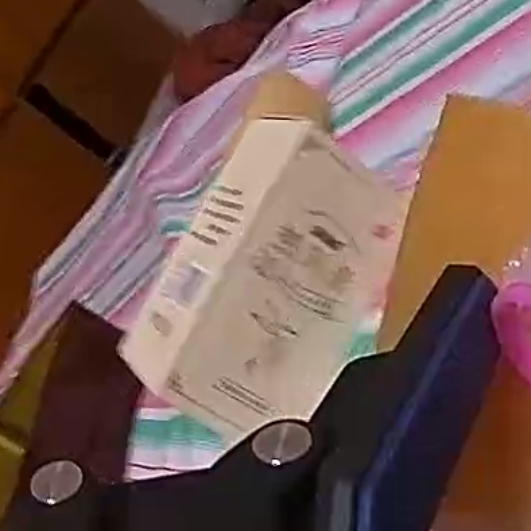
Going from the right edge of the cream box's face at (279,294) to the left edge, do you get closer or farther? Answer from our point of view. Closer
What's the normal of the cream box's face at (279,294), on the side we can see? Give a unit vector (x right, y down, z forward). (0.35, 0.15, -0.93)
